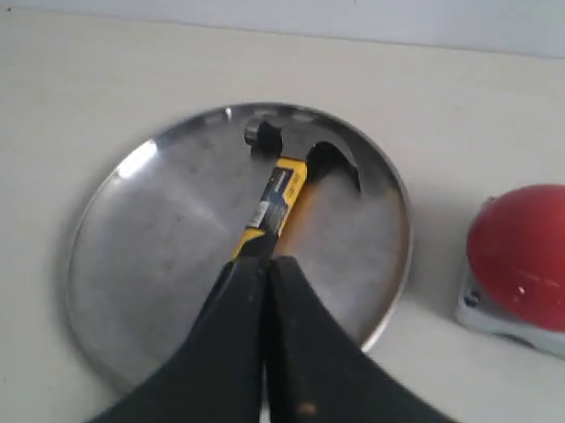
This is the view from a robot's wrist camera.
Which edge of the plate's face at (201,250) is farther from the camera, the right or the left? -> Left
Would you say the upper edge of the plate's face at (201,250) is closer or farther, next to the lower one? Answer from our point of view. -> Farther
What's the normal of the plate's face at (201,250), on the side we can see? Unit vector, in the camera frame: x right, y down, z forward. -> [-0.18, -0.51, -0.84]
